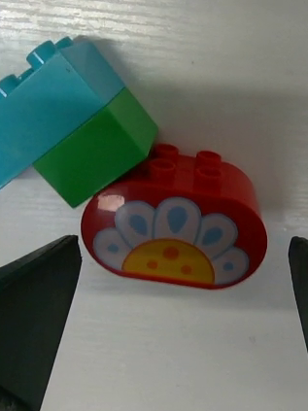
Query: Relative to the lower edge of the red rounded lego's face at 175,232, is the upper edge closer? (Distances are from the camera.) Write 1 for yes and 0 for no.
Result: 1
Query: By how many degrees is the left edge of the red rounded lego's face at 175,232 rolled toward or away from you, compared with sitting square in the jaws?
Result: away by 1°
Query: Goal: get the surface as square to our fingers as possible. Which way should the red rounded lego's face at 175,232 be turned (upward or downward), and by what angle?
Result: turn it down by 24°
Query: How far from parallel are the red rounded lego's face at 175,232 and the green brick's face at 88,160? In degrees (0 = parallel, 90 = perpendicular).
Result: 3°
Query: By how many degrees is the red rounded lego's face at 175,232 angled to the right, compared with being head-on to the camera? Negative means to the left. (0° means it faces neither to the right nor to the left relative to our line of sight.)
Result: -5
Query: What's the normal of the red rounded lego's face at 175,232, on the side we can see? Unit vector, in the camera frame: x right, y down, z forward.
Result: x=-0.13, y=0.46, z=-0.88
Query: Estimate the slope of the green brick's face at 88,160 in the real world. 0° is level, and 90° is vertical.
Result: 2°
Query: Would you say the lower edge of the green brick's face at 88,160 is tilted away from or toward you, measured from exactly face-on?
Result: away
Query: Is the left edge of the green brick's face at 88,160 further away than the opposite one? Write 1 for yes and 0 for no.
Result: 1
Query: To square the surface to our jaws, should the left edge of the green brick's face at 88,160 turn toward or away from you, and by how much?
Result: turn it away from me by 2°
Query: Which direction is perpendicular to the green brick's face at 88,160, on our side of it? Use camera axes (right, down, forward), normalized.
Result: x=-0.08, y=0.46, z=-0.88
